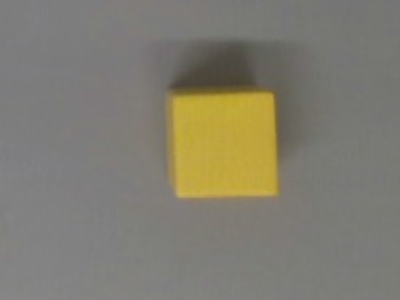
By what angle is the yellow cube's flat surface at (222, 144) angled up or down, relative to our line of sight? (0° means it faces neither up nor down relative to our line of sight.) 7 deg down
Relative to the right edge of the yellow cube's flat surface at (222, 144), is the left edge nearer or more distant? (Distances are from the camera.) Nearer
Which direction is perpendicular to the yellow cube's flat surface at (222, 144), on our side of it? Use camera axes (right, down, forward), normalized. x=0.13, y=0.12, z=-0.98
